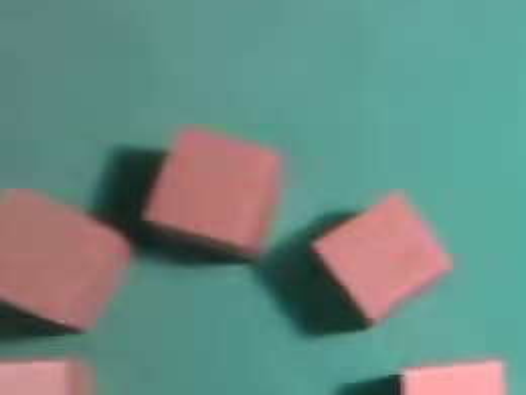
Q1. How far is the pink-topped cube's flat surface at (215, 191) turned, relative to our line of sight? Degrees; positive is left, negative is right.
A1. 9

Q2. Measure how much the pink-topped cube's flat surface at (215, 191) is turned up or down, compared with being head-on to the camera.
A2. 13° up

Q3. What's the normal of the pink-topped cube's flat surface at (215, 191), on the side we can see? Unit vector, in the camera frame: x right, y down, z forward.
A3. x=-0.12, y=-0.22, z=-0.97

